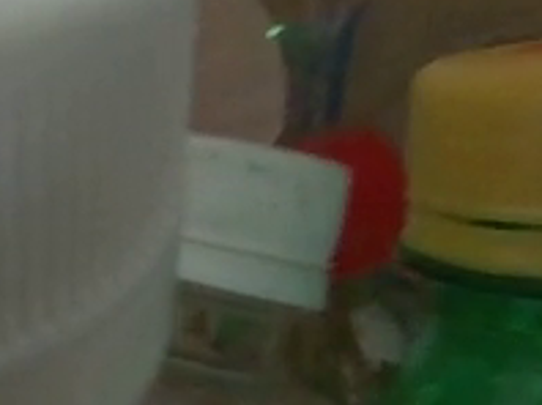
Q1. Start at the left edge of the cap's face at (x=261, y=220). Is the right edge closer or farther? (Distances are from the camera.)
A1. Farther.

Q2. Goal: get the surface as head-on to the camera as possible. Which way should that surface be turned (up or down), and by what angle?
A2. Turn it down by 13 degrees.

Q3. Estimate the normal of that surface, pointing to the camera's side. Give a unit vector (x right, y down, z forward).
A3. (0.28, -0.24, -0.93)

